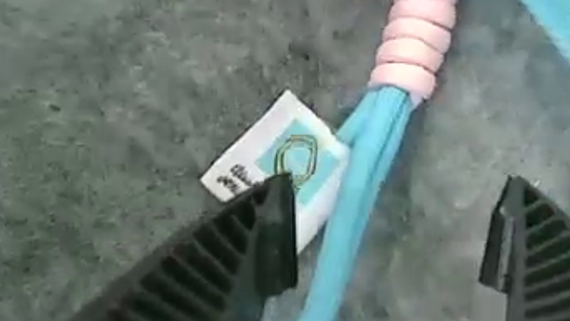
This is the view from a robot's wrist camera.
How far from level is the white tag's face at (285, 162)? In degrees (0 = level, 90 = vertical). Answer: 2 deg
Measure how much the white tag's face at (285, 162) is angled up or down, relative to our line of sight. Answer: Down by 6 deg
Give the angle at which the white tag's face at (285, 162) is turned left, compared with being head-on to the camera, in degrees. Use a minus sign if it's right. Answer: 3
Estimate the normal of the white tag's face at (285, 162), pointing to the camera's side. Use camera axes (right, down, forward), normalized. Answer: x=-0.05, y=0.10, z=-0.99
